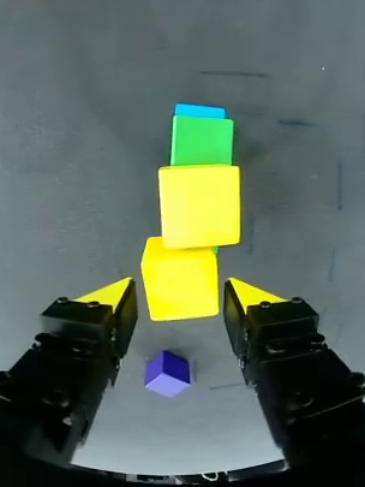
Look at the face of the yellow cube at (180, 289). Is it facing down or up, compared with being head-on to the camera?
Down

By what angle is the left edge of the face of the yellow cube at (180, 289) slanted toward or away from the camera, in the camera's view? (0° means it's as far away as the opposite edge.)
1 degree toward

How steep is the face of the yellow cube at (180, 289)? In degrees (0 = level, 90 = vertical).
0 degrees

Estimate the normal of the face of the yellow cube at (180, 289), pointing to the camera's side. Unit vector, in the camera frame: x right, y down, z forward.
[0.03, 0.33, -0.94]

